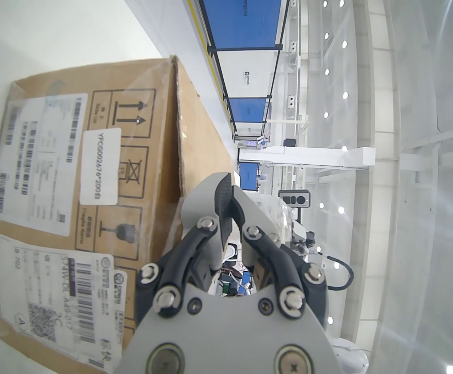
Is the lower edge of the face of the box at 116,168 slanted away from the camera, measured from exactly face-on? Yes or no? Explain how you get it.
Normal (right, down, forward): (-0.13, -0.08, -0.99)
Result: no
